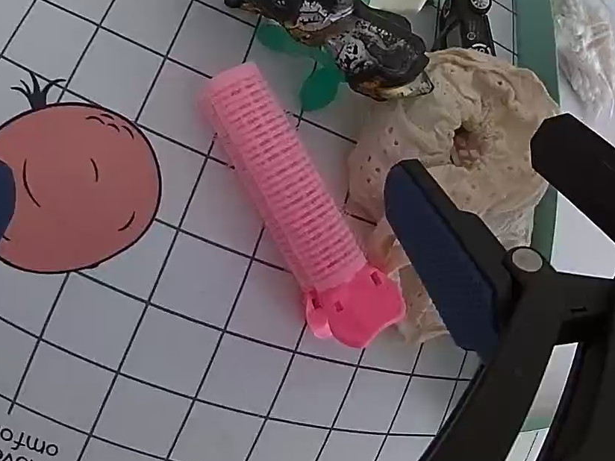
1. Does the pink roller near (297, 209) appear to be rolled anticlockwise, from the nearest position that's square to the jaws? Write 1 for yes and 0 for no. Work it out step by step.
Ends: upper (217, 75); lower (375, 340)
Axis, lower to upper (right, down, forward): (-0.50, -0.85, -0.16)
Fingers: (-0.22, -0.63, 0.74)
Result: 1
